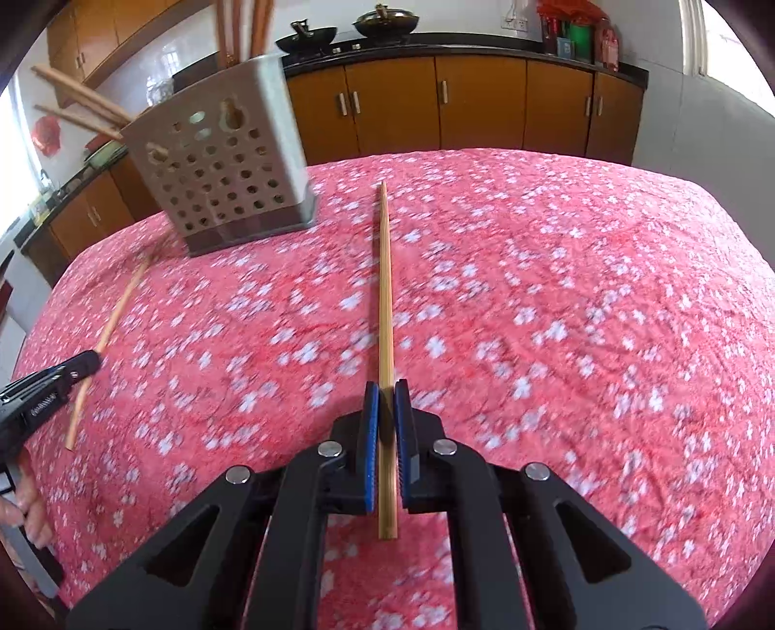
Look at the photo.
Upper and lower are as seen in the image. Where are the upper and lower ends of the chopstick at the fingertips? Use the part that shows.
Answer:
(384, 181) and (388, 539)
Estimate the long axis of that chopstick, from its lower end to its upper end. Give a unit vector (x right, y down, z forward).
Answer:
x=-0.01, y=-0.75, z=0.66
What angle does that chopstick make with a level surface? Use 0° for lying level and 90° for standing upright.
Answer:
2 degrees
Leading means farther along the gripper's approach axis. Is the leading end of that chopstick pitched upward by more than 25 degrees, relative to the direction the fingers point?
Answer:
Yes
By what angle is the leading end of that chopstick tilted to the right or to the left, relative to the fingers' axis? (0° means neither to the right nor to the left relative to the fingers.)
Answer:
1 degree left
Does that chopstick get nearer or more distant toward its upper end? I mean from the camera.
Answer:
More distant
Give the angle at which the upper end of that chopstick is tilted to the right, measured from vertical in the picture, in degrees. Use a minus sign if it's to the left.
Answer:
-1
